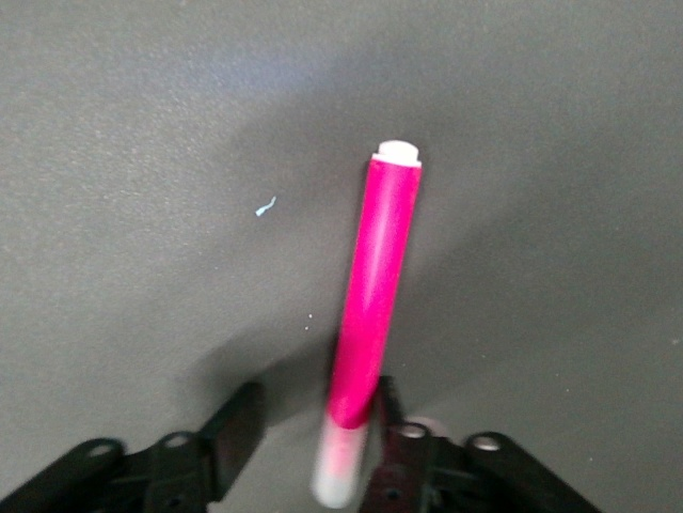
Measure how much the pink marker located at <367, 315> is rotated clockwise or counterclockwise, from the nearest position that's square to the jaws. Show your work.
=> Ends: lower <331, 507>; upper <398, 140>
Axis, upper to lower (right, down, forward): [-0.15, 0.95, 0.27]
Fingers: [0.01, -0.08, 1.00]
Result: 10° CW
